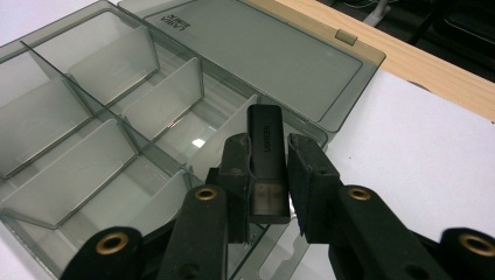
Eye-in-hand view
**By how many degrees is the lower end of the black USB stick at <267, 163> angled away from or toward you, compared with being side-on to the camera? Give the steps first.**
Ends: lower <272, 223>; upper <262, 104>
Axis, upper to lower (right, down, forward): [0.04, 0.85, -0.52]
Result: 27 degrees toward

